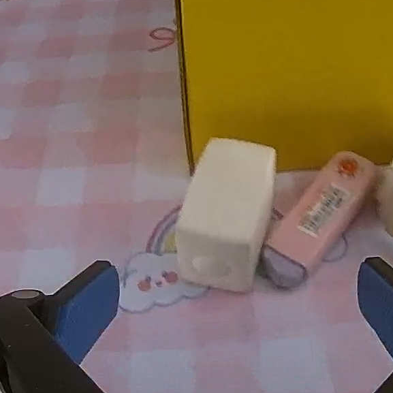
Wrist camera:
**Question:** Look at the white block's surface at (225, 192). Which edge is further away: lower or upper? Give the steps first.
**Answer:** Normal (right, down, forward): (-0.03, -0.63, -0.78)
Result: Upper

